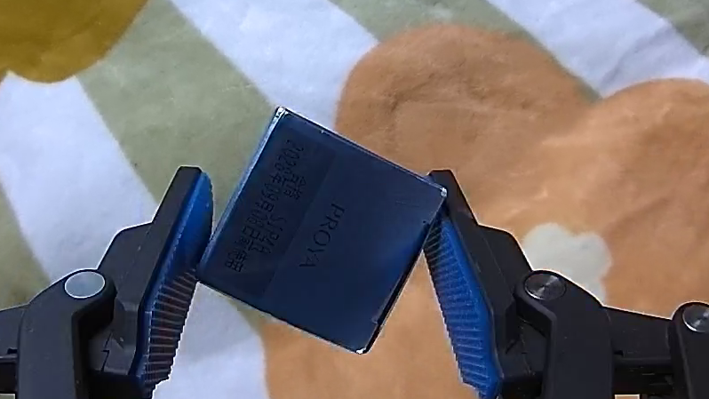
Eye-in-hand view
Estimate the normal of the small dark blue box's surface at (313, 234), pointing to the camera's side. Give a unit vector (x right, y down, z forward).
x=0.14, y=0.16, z=-0.98
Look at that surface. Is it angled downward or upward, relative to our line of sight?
Down.
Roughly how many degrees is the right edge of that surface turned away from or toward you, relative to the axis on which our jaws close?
Away by 3 deg.
